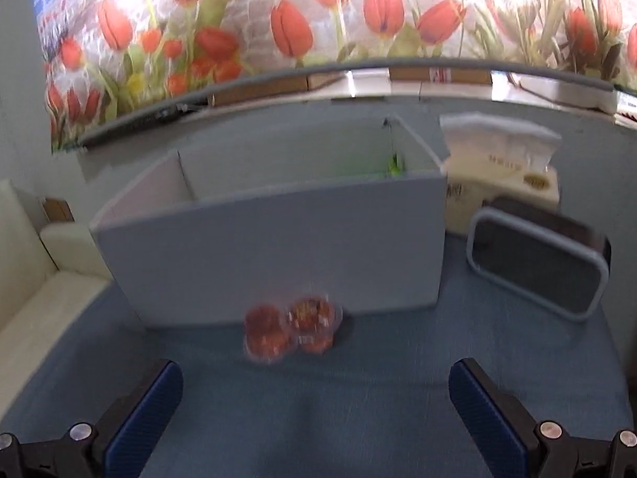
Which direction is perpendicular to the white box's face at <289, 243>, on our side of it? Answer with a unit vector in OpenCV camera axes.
(-0.01, 0.54, -0.84)
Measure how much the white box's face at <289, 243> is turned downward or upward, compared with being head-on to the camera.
34° downward
